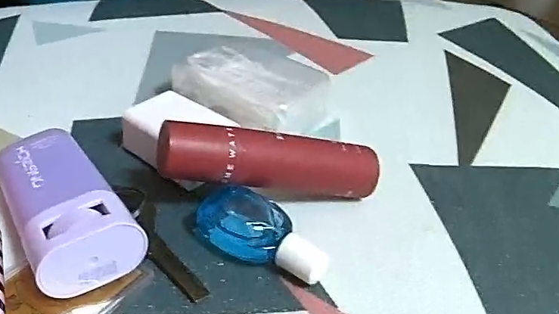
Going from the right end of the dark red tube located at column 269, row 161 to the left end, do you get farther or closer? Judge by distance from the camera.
closer

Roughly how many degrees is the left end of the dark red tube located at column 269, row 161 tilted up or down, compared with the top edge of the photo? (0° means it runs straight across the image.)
7 degrees up

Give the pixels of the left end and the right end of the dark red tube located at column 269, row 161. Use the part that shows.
column 157, row 149 and column 379, row 176

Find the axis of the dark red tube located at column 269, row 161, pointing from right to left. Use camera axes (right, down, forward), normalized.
[-0.89, -0.10, -0.44]

